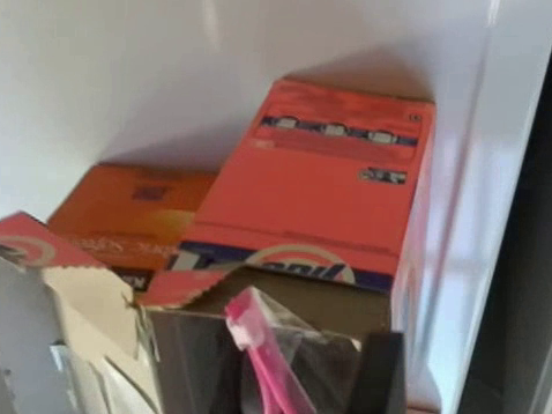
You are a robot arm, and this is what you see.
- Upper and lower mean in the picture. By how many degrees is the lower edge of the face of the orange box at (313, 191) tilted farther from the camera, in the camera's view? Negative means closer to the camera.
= -56
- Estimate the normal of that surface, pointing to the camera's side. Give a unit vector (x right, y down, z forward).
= [-0.01, -0.81, -0.58]
